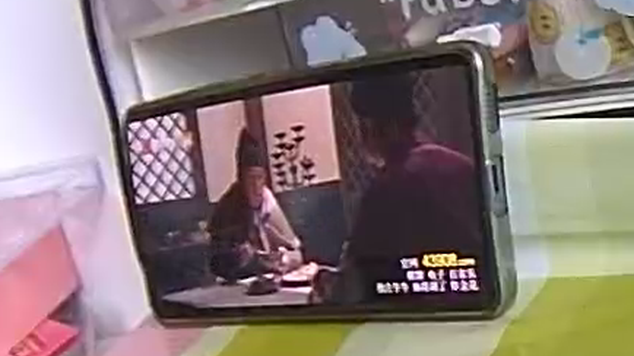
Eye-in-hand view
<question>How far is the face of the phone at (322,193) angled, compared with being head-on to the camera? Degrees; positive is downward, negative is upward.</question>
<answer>14</answer>
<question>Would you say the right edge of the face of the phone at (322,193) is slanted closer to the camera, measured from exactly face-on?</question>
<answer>yes</answer>
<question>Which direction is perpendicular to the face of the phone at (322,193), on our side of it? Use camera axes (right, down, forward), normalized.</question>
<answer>[-0.65, 0.17, -0.74]</answer>
